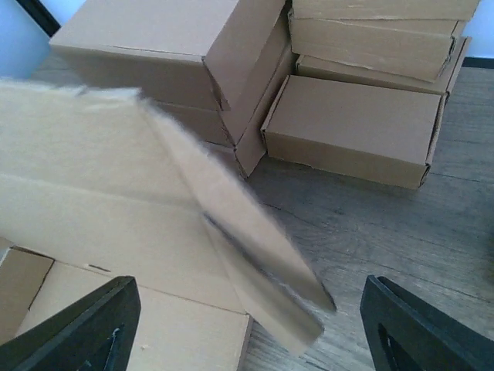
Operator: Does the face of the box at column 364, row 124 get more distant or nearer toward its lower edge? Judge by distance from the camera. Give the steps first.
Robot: Normal (right, down, forward): x=-0.24, y=-0.43, z=-0.87
Result: nearer
